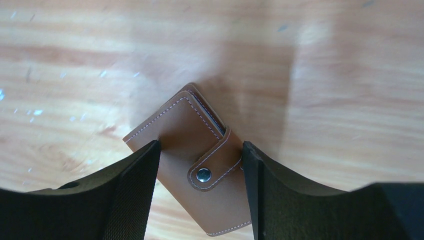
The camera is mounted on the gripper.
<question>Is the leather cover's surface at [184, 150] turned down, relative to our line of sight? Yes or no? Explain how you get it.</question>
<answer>Normal (right, down, forward): x=-0.13, y=0.23, z=-0.96
Result: Yes</answer>
